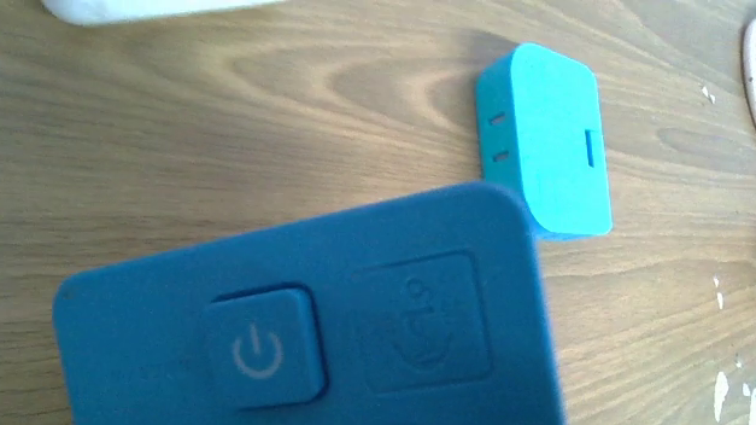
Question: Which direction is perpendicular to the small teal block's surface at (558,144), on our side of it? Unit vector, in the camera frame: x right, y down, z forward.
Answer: x=0.57, y=-0.22, z=-0.79

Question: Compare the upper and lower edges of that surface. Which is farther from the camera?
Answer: the upper edge

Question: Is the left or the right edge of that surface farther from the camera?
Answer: the right edge

